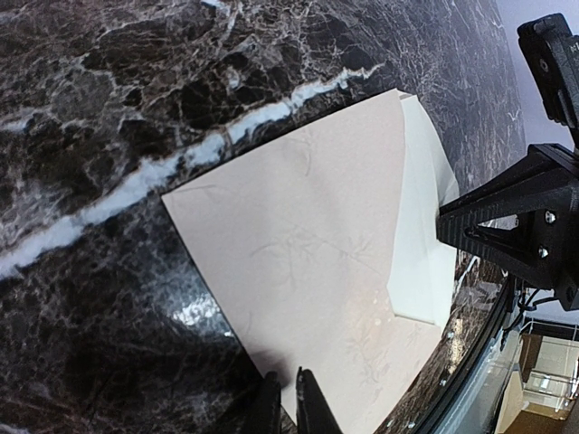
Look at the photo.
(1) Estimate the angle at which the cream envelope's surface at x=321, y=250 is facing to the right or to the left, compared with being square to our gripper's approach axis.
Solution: 40° to the right
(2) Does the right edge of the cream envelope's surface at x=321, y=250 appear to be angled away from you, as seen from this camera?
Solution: yes
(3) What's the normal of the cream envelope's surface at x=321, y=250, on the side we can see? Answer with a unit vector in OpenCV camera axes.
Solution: [0.63, 0.04, -0.78]
